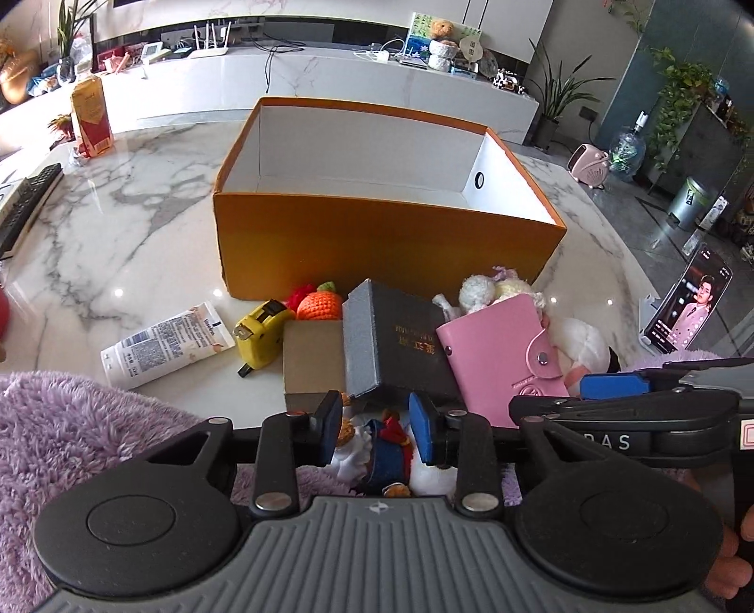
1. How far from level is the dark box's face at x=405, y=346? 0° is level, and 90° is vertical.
26 deg.
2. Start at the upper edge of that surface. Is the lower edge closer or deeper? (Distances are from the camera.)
Closer.
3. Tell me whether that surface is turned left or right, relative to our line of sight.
Right.
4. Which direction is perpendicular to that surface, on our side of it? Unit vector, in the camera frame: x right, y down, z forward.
(0.60, -0.49, -0.63)
